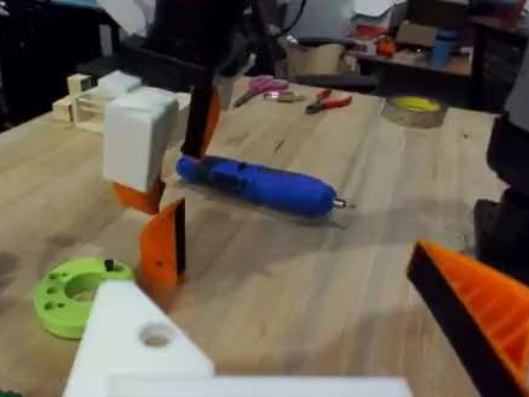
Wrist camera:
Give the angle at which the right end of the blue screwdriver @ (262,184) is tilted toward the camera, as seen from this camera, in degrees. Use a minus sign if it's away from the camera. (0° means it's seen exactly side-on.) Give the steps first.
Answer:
Ends: right (350,206); left (177,163)
Axis, left to right (right, down, forward): x=0.91, y=0.25, z=-0.32
Result: 20
